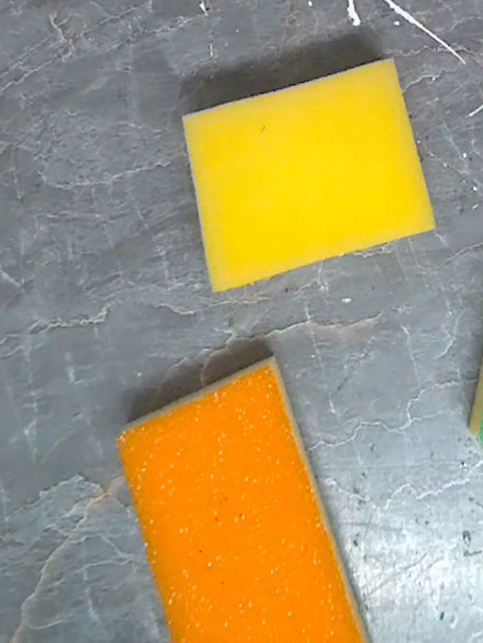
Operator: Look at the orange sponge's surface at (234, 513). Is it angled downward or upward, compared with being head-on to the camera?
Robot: Down.
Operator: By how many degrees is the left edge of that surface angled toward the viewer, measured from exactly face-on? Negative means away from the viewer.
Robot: -6
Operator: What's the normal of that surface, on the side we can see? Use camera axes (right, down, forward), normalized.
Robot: [-0.09, 0.16, -0.98]
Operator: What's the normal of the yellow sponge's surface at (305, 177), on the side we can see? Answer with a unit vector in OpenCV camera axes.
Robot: [-0.11, 0.17, -0.98]
